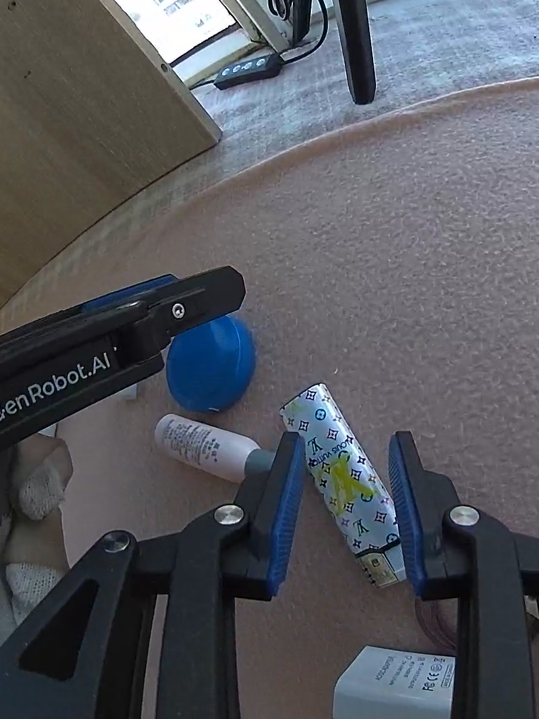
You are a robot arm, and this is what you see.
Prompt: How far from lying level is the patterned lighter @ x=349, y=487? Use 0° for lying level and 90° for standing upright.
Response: 0°

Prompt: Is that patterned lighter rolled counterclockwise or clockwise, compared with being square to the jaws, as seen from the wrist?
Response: Counterclockwise

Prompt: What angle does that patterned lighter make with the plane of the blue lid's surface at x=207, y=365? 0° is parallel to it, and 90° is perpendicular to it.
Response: 4°

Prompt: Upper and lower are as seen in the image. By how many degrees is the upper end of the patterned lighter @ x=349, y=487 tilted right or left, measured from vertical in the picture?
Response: 25° left

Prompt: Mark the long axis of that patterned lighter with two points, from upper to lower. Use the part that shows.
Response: x=305, y=389 and x=395, y=583

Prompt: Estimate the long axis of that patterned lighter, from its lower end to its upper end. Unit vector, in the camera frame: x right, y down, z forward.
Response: [-0.33, -0.83, 0.45]

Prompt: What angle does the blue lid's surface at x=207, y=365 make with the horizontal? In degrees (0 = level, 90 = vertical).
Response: 5°

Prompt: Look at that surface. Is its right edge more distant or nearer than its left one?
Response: Nearer

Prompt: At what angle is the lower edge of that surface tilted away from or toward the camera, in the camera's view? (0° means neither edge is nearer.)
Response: 12° toward the camera

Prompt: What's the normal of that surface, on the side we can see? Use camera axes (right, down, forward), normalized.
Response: [-0.51, -0.17, -0.84]

